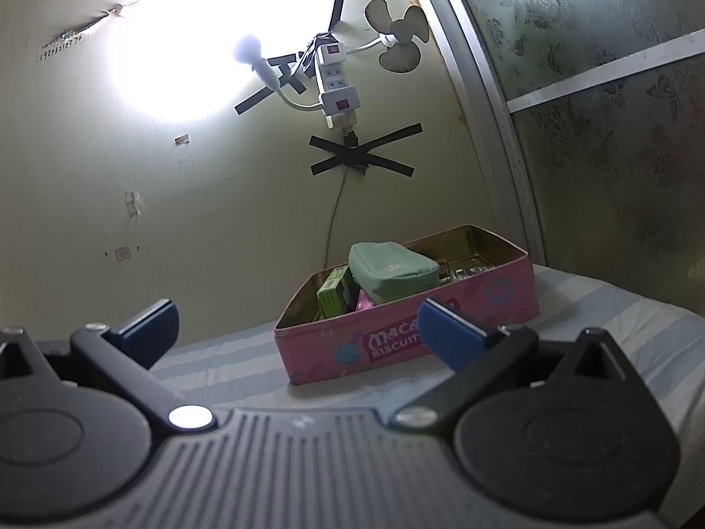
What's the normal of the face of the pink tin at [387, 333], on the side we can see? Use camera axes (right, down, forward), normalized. x=-0.06, y=0.22, z=-0.97
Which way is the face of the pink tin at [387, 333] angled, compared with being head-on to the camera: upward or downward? downward
